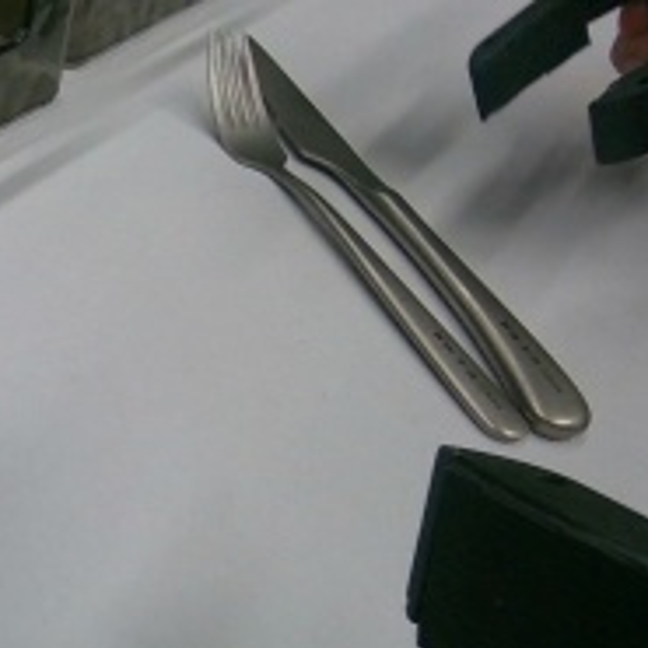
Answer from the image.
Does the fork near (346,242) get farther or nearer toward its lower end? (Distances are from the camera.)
nearer
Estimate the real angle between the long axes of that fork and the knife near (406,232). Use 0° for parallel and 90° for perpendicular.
1 degree
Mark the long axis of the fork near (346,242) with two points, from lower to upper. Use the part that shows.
(516,439) and (187,59)
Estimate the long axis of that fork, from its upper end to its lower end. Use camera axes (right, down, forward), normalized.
(0.48, 0.68, -0.55)
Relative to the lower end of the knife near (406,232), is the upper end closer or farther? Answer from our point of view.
farther
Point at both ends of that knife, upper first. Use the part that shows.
(240,57) and (590,426)
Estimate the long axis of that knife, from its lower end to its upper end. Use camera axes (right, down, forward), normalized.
(-0.47, -0.68, 0.57)
